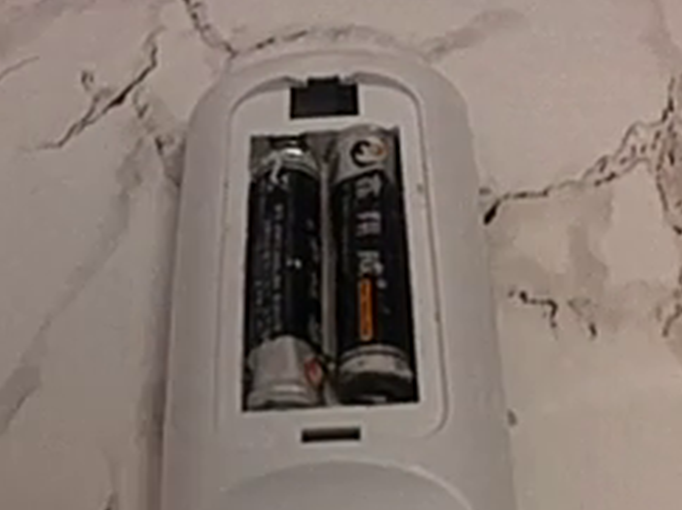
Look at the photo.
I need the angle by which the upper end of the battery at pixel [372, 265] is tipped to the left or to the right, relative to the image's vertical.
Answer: to the left by 3°
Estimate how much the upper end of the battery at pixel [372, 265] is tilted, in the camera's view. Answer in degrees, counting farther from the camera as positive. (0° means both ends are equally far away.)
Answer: 37
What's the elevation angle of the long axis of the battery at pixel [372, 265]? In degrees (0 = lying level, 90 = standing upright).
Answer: 1°
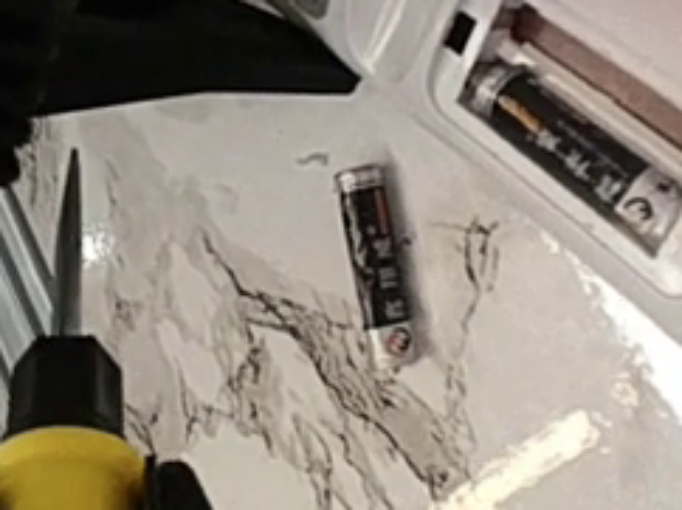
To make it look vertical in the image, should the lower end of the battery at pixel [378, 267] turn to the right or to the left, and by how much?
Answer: turn it to the left by 11°
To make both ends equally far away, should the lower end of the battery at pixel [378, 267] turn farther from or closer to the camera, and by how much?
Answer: turn it farther from the camera by 2°
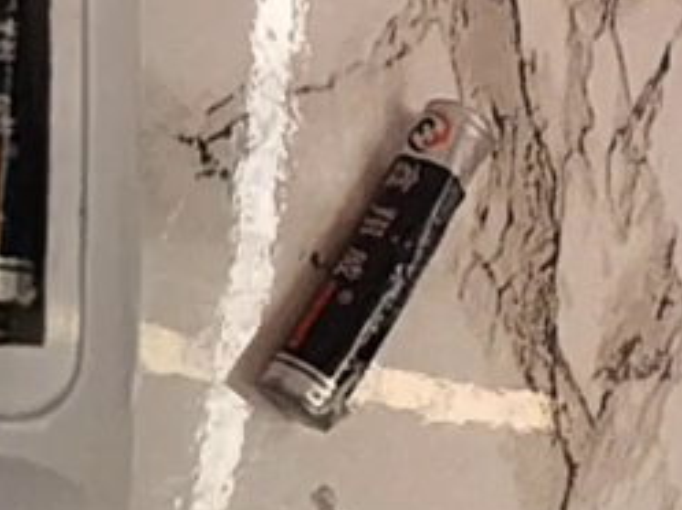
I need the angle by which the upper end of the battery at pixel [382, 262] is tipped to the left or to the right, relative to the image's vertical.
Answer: to the right by 30°
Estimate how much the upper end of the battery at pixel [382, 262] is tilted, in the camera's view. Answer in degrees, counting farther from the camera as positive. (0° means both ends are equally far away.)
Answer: 20
